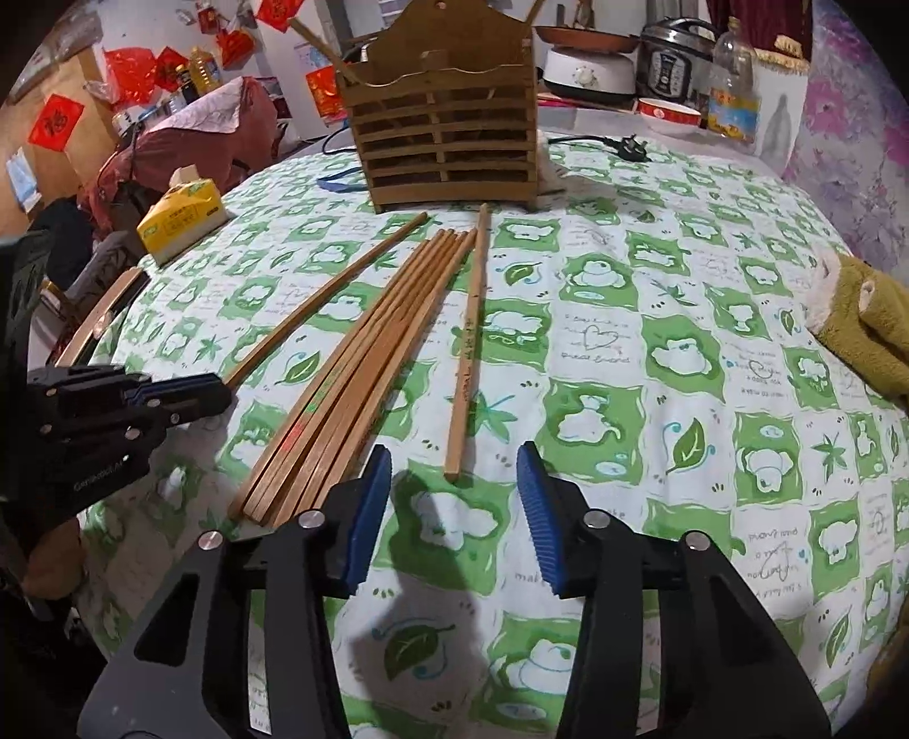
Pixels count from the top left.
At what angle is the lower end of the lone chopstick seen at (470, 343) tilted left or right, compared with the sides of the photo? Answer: 7 degrees left.
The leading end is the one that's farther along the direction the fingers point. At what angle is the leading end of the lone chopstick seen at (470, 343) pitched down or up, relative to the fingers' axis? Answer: 37 degrees up.
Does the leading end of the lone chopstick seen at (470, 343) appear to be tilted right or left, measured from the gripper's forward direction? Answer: Right.
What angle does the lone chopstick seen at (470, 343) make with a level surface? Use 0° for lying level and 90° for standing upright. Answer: 0 degrees.
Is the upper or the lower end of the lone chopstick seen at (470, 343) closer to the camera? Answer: The lower end.
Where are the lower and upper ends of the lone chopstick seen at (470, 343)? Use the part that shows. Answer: (452, 482) and (486, 204)
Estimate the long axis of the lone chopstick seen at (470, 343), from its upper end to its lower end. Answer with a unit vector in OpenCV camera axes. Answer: x=-0.12, y=0.79, z=-0.60
